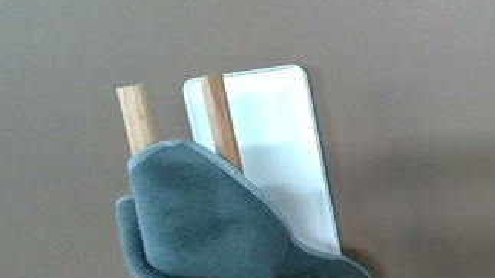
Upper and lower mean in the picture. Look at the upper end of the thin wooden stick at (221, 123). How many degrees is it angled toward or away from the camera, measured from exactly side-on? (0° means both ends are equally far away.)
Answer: Toward the camera by 2°.
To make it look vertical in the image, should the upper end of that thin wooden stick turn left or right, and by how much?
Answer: Turn it right by 14°.
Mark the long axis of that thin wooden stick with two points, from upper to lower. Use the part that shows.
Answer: (209, 75) and (233, 171)
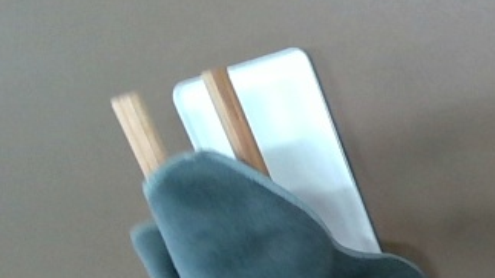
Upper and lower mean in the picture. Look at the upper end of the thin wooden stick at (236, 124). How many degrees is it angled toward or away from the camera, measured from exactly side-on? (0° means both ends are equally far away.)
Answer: Toward the camera by 2°.
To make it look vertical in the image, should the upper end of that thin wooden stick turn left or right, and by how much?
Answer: Turn it right by 24°.
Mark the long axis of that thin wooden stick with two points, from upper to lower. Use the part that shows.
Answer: (212, 69) and (259, 177)
